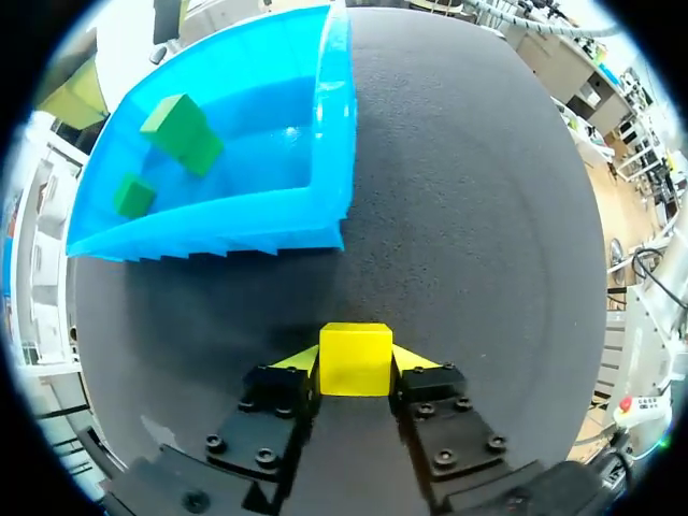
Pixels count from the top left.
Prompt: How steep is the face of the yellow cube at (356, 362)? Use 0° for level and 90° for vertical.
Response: 4 degrees.

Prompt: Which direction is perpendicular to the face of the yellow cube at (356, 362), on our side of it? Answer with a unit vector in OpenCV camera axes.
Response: x=-0.03, y=-0.11, z=-0.99

